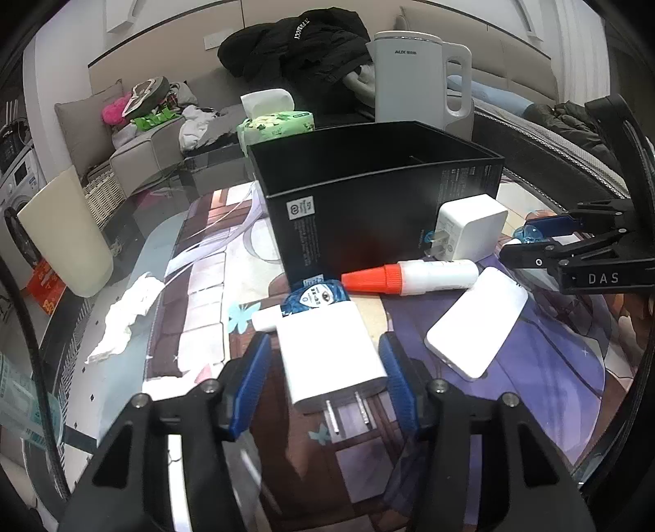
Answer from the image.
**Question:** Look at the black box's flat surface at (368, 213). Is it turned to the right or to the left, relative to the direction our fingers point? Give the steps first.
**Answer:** Normal (right, down, forward): (0.34, 0.61, -0.71)
Fingers: (-0.02, -0.24, 0.97)
Result: right

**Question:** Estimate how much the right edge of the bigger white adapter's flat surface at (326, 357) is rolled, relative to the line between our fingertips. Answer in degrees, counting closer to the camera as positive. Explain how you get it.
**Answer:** Normal (right, down, forward): (-0.16, -0.77, -0.62)
Line between the fingertips: (1.00, 0.01, 0.02)
Result: 10

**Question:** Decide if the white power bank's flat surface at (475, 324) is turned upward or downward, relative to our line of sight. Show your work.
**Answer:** Normal (right, down, forward): (-0.08, -0.71, -0.70)
Result: up

